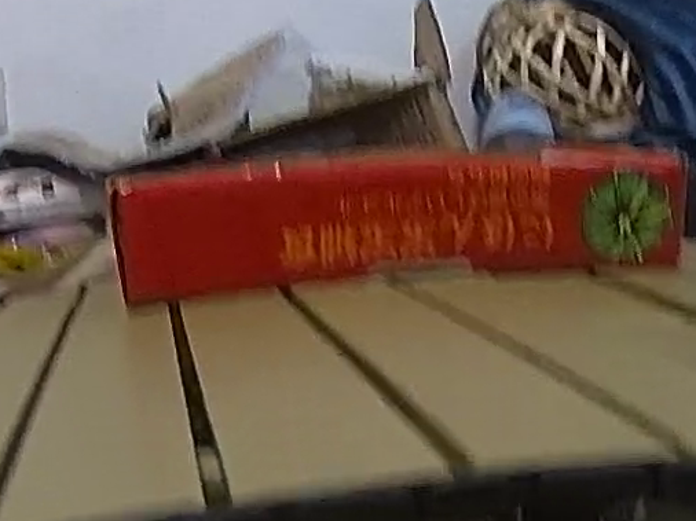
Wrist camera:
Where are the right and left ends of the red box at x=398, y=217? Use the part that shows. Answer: x=685, y=216 and x=113, y=248
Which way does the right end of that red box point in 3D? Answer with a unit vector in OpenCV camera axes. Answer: x=0.98, y=-0.07, z=0.18
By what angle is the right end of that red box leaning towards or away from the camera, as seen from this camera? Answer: Away from the camera by 14 deg
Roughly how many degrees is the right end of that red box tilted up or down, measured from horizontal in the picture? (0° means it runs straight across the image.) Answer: Up by 3 deg
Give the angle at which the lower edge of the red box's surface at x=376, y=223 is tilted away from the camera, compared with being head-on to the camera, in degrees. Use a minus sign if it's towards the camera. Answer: 7
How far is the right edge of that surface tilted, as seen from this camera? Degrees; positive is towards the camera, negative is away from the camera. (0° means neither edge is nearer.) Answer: -13
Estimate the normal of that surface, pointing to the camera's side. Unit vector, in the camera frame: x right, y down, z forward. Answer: x=0.19, y=0.15, z=-0.97
